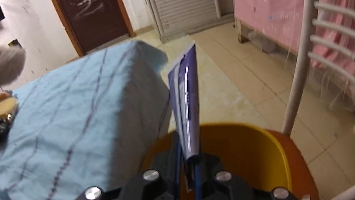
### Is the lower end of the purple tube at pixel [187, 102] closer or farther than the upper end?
Closer.

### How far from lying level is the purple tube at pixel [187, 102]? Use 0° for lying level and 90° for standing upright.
10°.

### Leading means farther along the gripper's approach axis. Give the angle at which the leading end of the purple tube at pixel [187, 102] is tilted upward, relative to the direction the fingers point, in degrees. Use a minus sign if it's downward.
38

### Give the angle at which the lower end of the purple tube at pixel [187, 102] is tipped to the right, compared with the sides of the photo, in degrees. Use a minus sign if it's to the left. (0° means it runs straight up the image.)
2

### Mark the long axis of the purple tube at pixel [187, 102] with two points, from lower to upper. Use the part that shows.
[189, 160] and [184, 44]

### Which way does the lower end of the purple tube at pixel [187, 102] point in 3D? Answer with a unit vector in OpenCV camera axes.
x=0.00, y=0.80, z=-0.59

